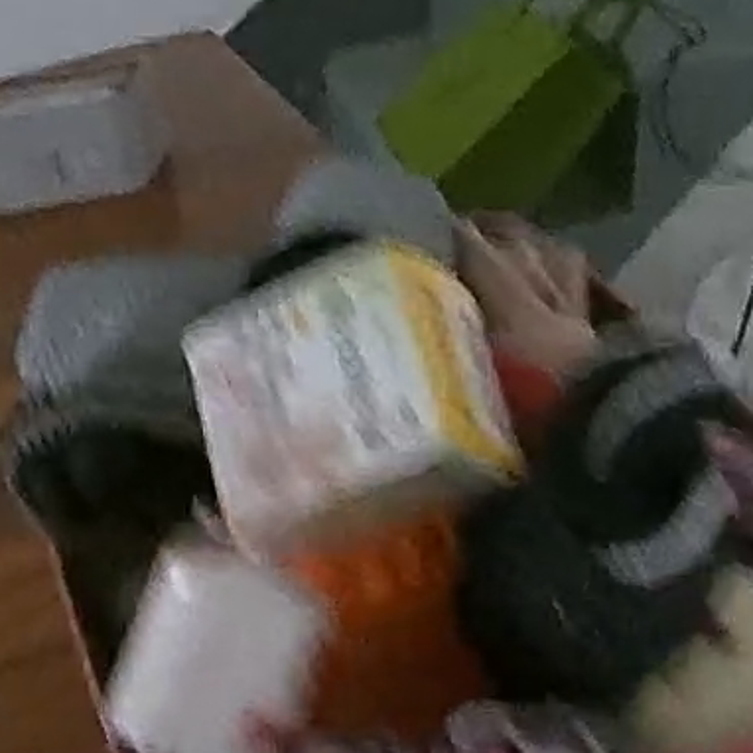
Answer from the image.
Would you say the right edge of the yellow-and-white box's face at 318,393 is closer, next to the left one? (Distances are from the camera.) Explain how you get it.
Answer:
Normal (right, down, forward): [-0.45, -0.26, -0.86]
Result: Yes
